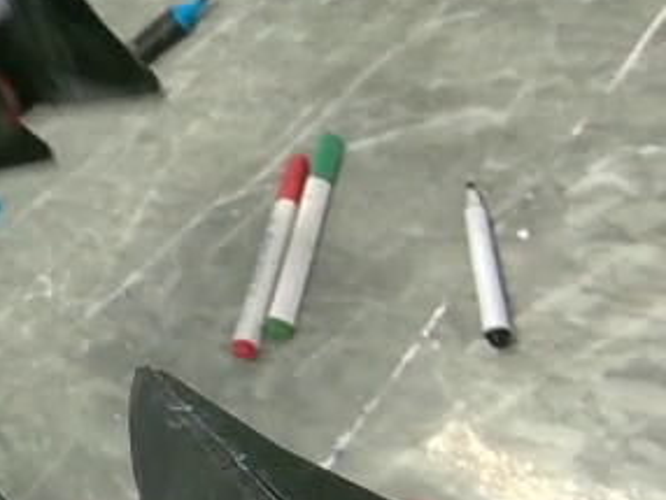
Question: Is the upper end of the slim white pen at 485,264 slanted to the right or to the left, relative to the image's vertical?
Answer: left

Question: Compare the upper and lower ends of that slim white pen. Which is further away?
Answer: upper

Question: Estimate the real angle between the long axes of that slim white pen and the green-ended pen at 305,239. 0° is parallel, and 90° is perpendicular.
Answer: 18°

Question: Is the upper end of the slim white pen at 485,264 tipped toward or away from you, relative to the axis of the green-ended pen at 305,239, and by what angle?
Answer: 8° away

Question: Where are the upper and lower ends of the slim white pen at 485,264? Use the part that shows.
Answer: 470,182 and 500,348

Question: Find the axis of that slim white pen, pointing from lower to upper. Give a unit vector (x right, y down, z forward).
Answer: [-0.05, -0.78, 0.62]

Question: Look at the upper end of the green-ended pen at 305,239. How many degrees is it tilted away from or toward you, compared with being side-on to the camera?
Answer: 29° away

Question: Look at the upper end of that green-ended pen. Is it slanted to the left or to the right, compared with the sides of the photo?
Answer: right

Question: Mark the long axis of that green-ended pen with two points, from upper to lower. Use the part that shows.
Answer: 334,133 and 275,341

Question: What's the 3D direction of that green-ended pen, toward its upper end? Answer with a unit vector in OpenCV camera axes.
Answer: [0.21, -0.86, 0.47]

